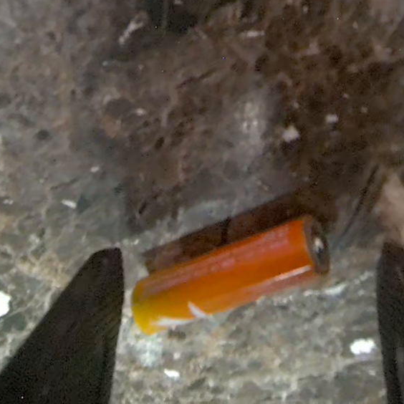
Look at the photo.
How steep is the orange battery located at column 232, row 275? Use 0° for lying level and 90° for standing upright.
2 degrees.
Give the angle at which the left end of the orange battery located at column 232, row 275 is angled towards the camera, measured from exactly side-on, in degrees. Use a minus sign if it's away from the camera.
-30
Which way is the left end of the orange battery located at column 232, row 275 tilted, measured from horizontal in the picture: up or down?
Down.
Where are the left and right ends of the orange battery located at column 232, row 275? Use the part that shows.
column 132, row 310 and column 326, row 243
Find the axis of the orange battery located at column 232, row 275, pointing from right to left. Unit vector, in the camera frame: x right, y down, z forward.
[-0.82, 0.28, 0.50]
